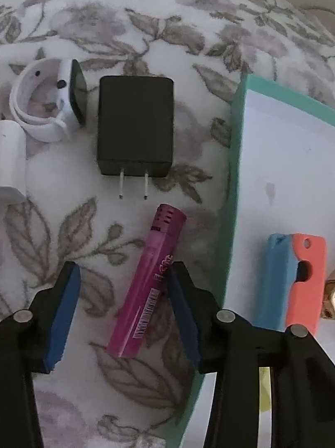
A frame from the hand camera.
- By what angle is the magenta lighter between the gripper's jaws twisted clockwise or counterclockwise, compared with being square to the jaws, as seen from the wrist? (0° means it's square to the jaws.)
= 22 degrees CW.
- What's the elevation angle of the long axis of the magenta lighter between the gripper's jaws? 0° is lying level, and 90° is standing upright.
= 0 degrees.
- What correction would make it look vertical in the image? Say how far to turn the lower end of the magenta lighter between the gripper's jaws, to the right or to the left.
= Turn it 20 degrees right.
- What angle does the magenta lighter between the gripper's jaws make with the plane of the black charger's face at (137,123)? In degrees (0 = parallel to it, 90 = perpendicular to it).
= 6 degrees.
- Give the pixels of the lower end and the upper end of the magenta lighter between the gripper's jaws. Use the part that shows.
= (118,357) and (172,206)
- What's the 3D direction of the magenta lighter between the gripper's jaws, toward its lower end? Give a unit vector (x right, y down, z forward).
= [-0.29, 0.93, -0.22]
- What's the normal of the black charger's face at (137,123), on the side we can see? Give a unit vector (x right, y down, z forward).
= [0.17, -0.07, -0.98]
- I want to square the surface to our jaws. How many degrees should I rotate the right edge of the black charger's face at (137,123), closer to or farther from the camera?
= Turn it 1 degree farther from the camera.
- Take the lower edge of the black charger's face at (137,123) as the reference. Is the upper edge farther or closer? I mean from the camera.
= Farther.
